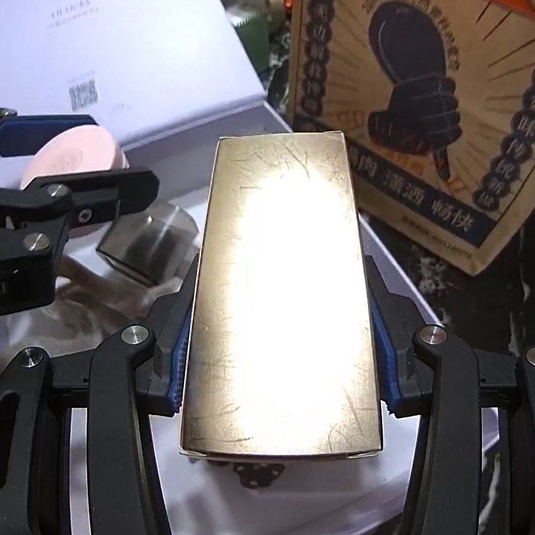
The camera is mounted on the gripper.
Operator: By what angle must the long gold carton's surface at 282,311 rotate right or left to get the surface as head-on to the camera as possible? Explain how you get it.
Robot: Normal (right, down, forward): (-0.05, -0.42, -0.90)
Result: Turn it right by 1°.
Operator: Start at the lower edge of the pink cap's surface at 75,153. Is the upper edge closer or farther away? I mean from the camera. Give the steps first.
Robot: Normal (right, down, forward): (-0.06, -0.41, -0.91)
Result: Farther away.
